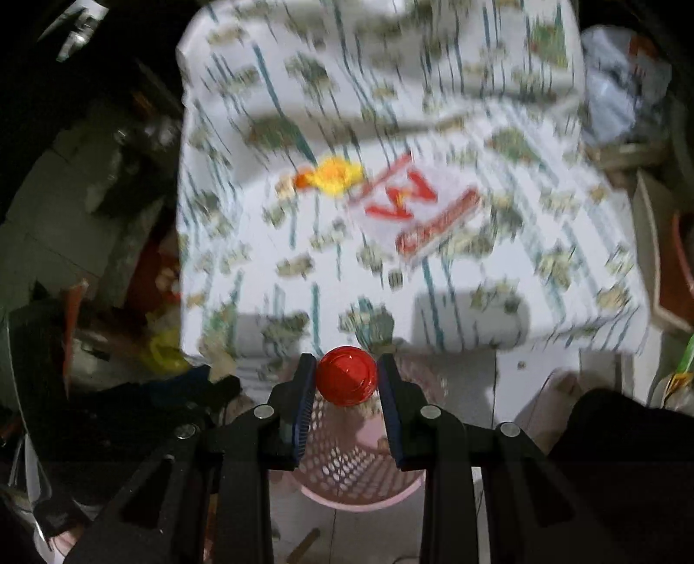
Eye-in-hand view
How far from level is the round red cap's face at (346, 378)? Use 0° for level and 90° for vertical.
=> 14 deg.
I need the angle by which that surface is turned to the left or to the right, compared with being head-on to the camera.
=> Left by 7 deg.
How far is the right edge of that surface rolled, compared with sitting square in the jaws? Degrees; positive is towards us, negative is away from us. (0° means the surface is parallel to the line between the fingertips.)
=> 7
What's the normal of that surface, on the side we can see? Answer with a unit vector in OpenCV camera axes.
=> (-0.12, -0.34, -0.93)
